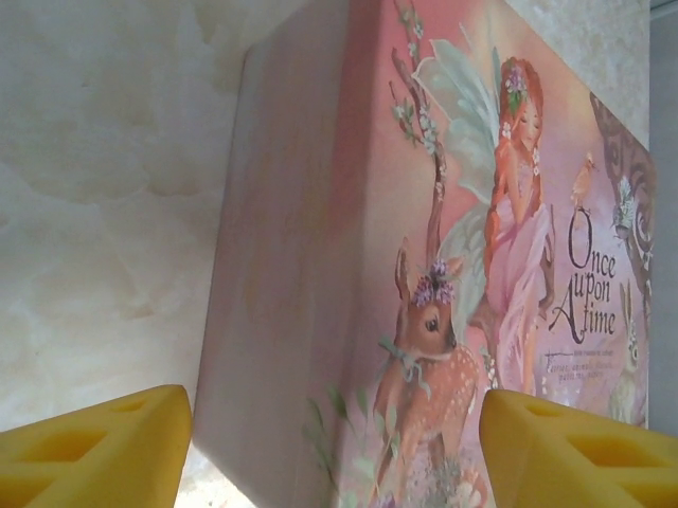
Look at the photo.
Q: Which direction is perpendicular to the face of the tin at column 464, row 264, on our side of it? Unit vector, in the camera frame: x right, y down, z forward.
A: (0.64, 0.01, -0.77)
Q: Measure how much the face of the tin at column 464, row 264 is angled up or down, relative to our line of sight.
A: 3 degrees down
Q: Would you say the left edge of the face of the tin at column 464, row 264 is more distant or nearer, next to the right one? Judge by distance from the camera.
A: Nearer
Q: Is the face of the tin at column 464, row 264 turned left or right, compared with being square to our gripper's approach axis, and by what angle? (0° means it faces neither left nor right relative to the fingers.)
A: 42 degrees right
